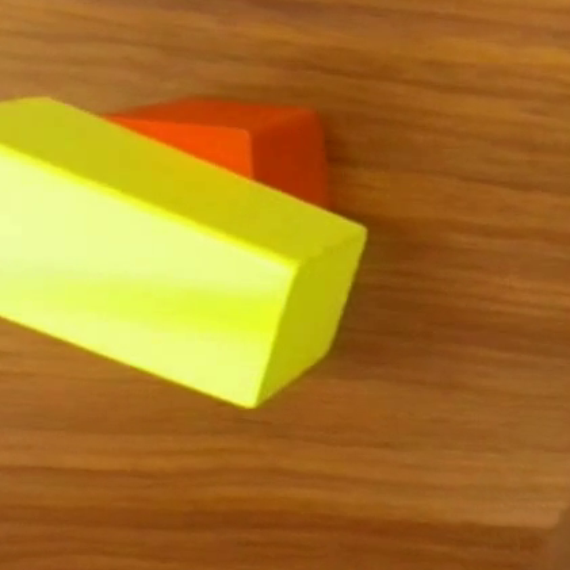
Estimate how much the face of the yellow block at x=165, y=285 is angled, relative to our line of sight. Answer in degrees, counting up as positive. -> -23
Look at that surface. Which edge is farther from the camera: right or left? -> left
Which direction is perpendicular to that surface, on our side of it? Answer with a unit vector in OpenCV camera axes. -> x=-0.46, y=0.33, z=-0.83
